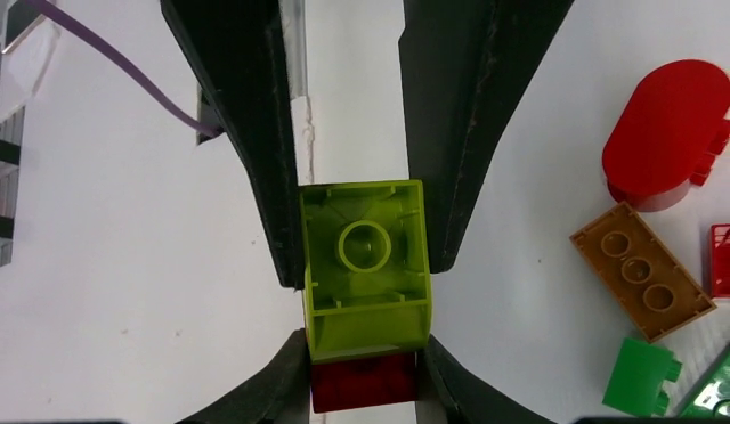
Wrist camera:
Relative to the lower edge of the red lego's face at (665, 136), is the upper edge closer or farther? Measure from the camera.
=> Farther
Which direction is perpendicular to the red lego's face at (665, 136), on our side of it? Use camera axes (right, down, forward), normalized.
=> [-0.52, -0.28, -0.80]
